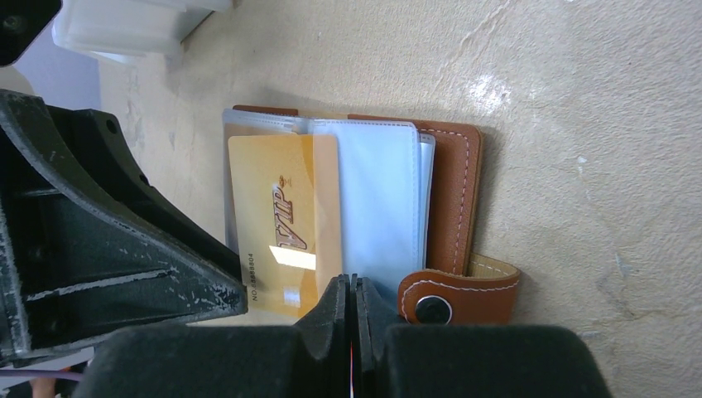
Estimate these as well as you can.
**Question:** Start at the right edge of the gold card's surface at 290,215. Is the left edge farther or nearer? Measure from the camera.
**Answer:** Farther

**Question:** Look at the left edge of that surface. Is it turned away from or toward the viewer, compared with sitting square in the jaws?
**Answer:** Away from the viewer

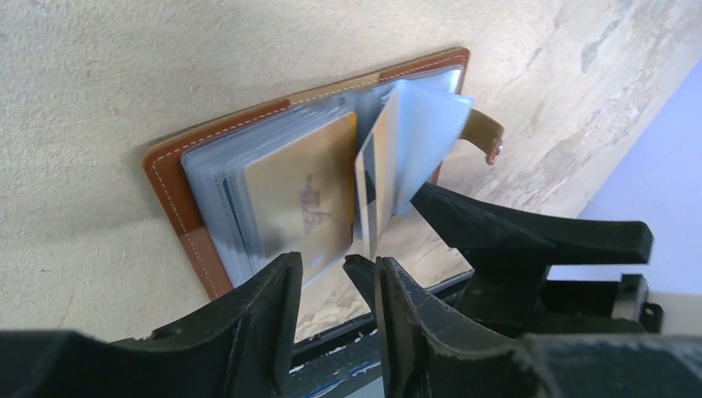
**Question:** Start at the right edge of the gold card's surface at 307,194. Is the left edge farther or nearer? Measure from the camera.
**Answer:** Nearer

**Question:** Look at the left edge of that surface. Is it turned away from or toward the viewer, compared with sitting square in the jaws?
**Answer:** Toward the viewer

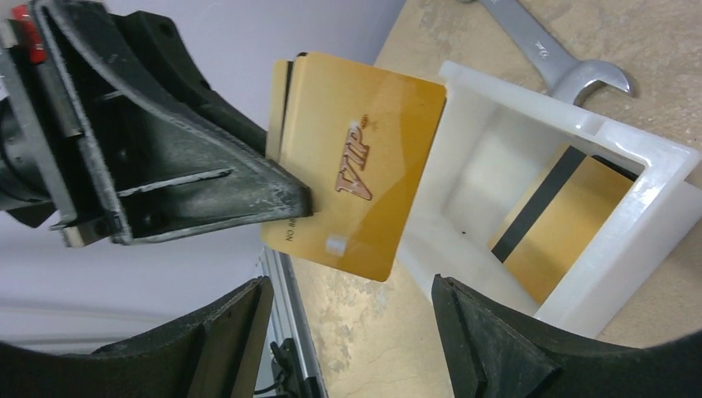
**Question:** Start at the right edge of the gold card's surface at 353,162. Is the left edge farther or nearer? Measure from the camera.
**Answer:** Farther

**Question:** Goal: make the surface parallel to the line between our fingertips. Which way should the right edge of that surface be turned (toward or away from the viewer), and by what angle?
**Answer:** Turn it away from the viewer by 12 degrees

